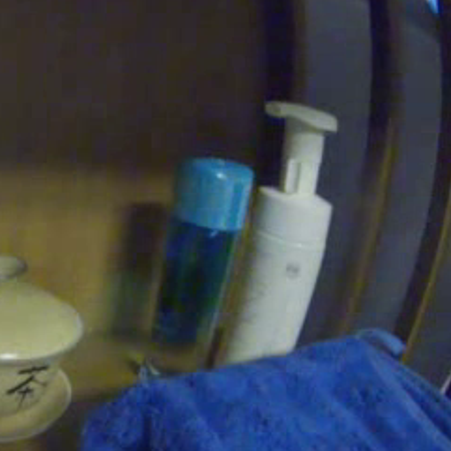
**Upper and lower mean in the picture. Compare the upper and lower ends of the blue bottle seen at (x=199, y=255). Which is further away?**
lower

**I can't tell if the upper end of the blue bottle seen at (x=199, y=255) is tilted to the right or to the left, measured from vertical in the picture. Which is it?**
right

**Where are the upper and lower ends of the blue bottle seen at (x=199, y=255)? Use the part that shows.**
(x=218, y=158) and (x=172, y=351)

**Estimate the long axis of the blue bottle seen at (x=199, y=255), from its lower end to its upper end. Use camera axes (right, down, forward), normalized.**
[0.23, -0.94, -0.25]

